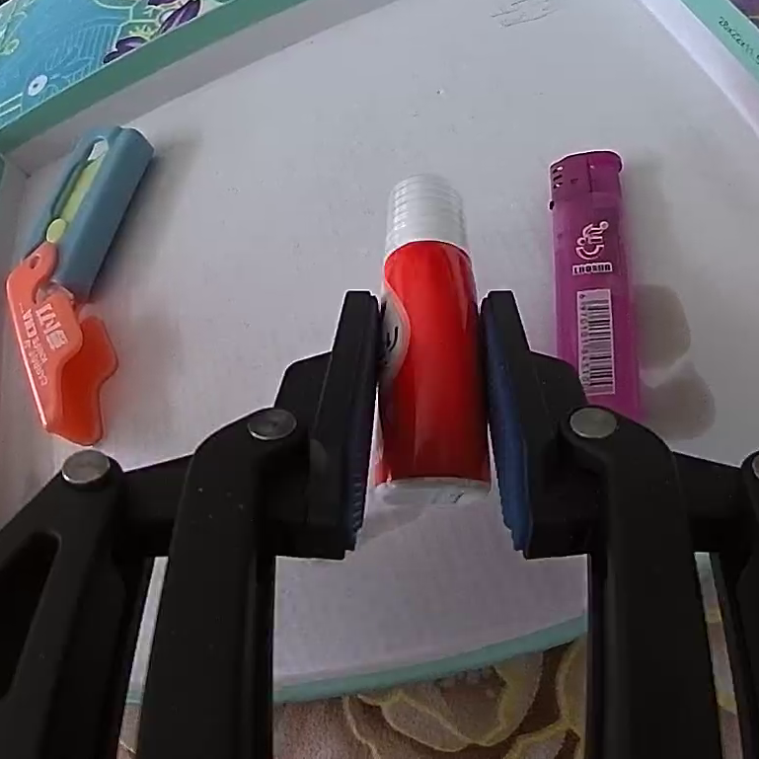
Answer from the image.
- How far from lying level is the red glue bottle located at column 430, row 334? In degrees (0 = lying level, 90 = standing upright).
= 10 degrees.
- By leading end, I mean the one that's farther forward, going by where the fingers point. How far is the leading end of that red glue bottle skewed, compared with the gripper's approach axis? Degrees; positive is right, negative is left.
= -2
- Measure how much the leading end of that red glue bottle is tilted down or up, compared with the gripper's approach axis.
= 28 degrees up.
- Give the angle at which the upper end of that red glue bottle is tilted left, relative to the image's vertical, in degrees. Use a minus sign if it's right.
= 3
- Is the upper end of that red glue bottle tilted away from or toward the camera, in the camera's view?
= Away from the camera.
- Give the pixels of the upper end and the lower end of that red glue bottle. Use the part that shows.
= column 423, row 175 and column 437, row 493
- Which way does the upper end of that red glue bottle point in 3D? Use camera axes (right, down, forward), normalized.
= x=0.01, y=-0.90, z=0.44
